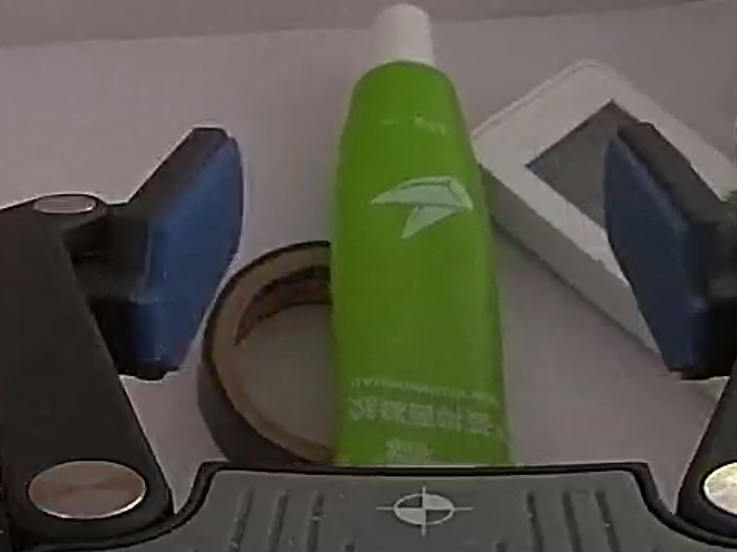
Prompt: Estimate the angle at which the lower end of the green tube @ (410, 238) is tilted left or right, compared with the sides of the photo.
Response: 1 degree right

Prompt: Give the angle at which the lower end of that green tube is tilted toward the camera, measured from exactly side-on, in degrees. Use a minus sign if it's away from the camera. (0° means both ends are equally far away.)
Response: 40

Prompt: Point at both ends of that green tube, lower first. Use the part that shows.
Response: (414, 469) and (406, 6)

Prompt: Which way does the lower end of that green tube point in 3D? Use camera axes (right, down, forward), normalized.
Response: x=-0.01, y=0.81, z=-0.59

